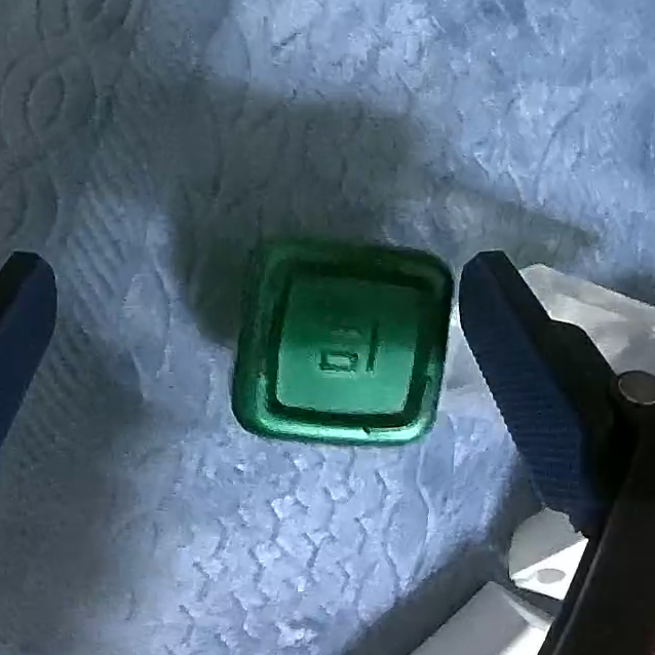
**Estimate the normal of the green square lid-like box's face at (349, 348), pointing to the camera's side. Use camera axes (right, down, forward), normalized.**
x=0.18, y=0.13, z=-0.97

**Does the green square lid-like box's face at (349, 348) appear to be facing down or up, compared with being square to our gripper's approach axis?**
up

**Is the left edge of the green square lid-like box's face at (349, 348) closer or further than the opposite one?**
closer

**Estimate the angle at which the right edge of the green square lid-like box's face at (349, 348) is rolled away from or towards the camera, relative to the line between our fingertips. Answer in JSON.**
{"direction": "away", "degrees": 3}

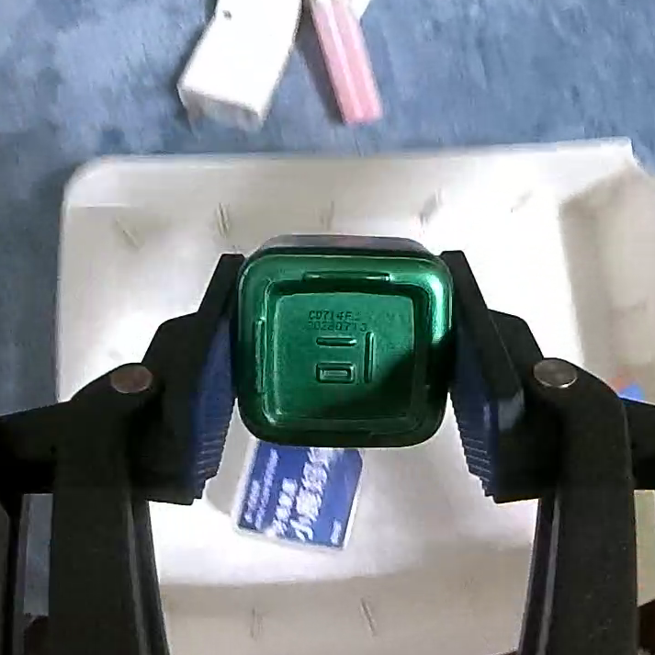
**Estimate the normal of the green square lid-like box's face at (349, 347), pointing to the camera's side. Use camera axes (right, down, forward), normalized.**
x=-0.02, y=0.23, z=-0.97

